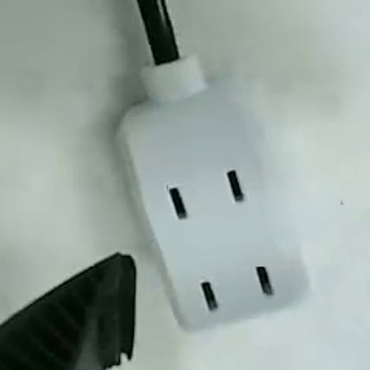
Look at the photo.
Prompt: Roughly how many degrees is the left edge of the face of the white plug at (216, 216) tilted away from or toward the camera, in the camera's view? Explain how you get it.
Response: Normal (right, down, forward): (0.03, 0.30, -0.95)
Result: 5° toward the camera

